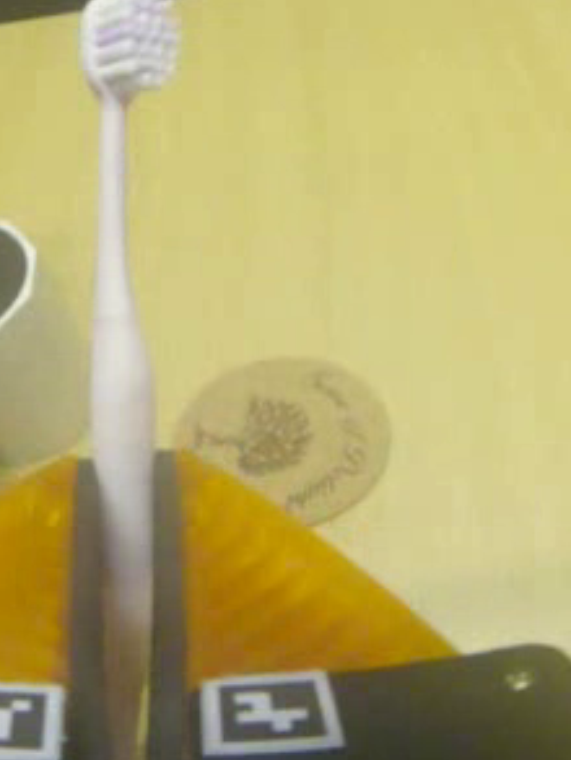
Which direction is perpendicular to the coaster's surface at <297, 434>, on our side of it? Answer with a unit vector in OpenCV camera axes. x=-0.05, y=-0.47, z=-0.88
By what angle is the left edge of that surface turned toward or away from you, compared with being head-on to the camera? 2 deg away
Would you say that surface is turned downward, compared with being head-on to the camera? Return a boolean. false
